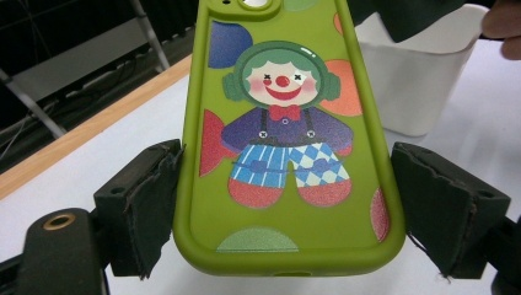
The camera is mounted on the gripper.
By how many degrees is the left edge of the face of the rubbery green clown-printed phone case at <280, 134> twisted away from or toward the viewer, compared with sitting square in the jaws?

toward by 1 deg

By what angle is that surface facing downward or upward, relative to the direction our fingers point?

up by 43 deg

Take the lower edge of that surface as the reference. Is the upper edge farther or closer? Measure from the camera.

farther

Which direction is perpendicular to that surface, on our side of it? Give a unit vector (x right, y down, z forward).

[0.02, -0.43, -0.90]

